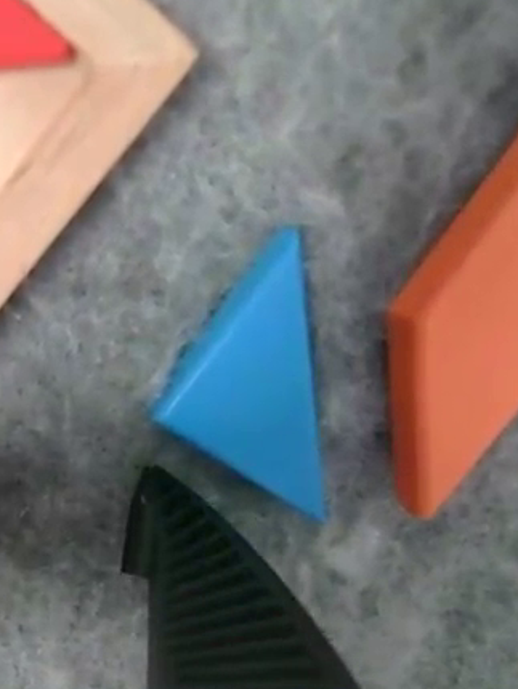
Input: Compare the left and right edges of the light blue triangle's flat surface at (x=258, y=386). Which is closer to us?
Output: the left edge
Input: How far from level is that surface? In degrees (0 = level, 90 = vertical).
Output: 2°
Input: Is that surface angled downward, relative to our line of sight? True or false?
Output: true
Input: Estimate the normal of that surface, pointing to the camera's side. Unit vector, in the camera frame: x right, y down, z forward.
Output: (0.33, 0.26, -0.91)
